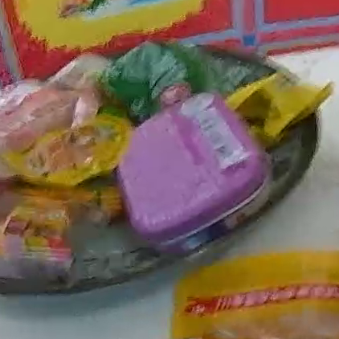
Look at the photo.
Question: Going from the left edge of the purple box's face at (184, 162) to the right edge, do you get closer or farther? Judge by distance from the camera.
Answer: Closer.

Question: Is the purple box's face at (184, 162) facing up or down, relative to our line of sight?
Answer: Up.

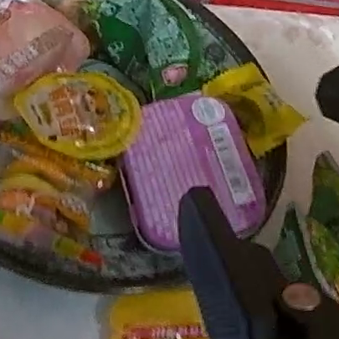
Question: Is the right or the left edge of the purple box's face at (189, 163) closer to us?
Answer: The left edge.

